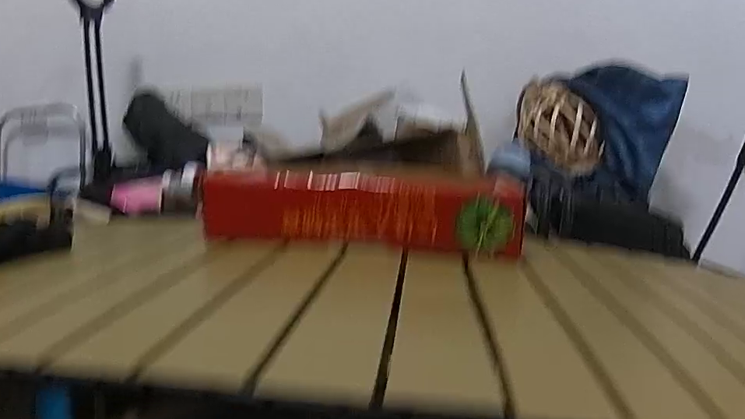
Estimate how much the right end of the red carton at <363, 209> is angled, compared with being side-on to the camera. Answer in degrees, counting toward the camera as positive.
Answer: 7
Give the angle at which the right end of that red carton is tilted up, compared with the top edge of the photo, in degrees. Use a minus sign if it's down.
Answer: -5
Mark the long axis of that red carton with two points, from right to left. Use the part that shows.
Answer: <523, 229> and <202, 200>
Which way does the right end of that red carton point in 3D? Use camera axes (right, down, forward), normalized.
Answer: [0.99, 0.08, -0.10]
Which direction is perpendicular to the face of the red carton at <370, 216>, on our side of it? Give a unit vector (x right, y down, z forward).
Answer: [-0.11, 0.16, -0.98]
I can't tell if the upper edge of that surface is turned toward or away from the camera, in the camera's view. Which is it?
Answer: toward
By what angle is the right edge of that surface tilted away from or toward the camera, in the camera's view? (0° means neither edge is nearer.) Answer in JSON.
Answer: {"direction": "toward", "degrees": 7}
